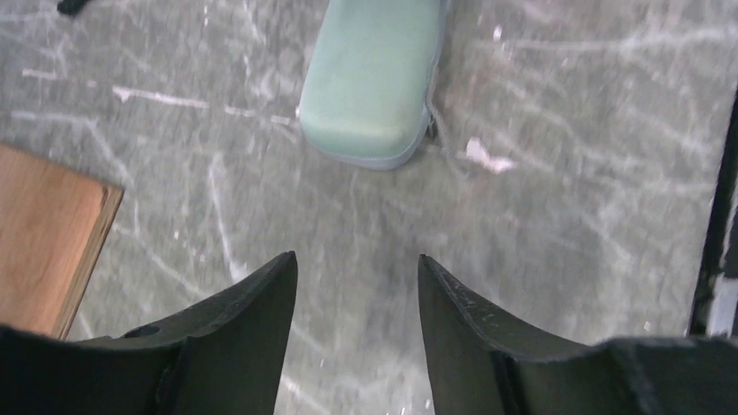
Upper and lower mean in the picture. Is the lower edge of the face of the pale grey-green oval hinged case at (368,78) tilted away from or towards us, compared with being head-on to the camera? towards
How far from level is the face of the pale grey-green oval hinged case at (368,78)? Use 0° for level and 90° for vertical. 6 degrees
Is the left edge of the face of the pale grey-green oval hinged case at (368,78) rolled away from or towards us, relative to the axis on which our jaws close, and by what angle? 9 degrees away
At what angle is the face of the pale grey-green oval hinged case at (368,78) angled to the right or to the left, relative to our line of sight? 10 degrees left
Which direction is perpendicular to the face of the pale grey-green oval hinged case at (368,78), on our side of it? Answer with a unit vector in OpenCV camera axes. [-0.16, -0.15, -0.98]
